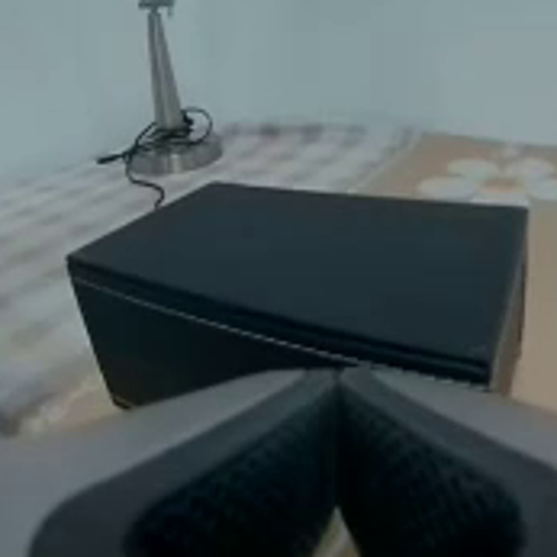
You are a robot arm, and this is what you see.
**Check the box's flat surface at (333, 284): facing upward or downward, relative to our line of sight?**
up

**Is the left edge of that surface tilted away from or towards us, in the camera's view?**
away

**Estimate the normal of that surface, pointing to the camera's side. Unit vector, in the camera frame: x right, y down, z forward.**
(-0.14, -0.84, -0.53)

